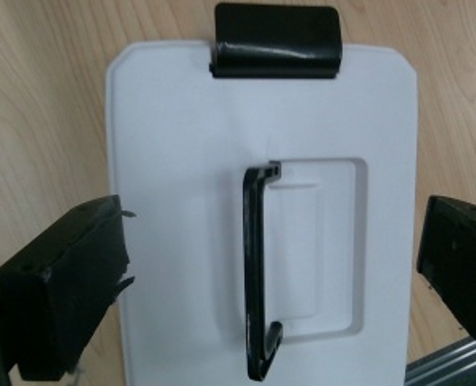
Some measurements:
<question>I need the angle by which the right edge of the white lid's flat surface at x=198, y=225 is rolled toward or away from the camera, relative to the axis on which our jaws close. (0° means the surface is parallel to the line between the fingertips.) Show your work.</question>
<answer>Normal (right, down, forward): x=0.17, y=0.11, z=-0.98
Line between the fingertips: x=1.00, y=0.01, z=-0.01
Result: Away from the camera by 10 degrees</answer>
